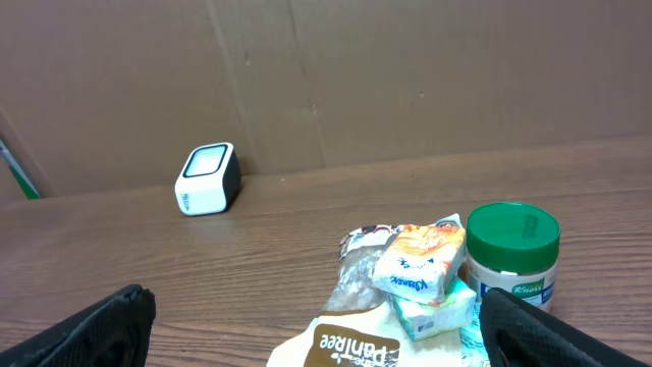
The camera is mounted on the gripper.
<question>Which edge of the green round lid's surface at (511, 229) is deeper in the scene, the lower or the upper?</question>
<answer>upper</answer>
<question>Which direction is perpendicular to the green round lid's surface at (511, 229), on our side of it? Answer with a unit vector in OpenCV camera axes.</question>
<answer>(-0.22, -0.87, -0.44)</answer>
